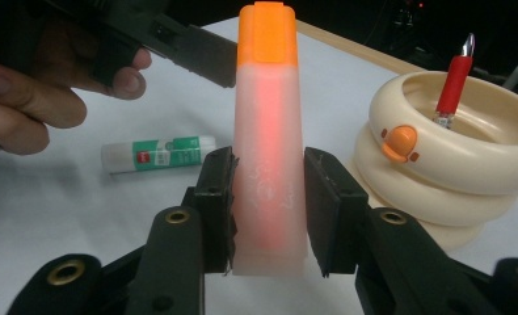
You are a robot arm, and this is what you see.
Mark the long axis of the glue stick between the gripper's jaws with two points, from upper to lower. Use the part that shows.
[265, 2] and [274, 275]
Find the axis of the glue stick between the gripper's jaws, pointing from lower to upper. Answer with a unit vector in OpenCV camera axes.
[-0.02, -0.96, 0.28]
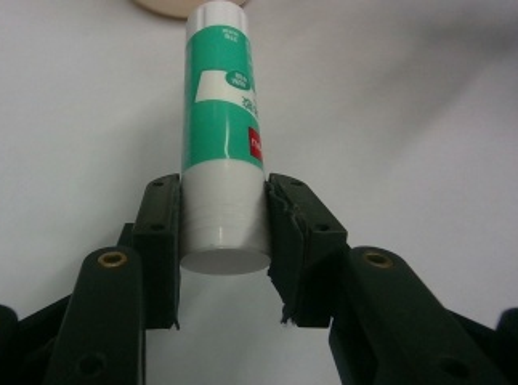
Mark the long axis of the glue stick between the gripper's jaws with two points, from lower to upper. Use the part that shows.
[227, 273] and [216, 1]
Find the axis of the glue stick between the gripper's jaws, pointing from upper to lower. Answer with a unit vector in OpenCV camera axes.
[0.07, 0.91, -0.41]
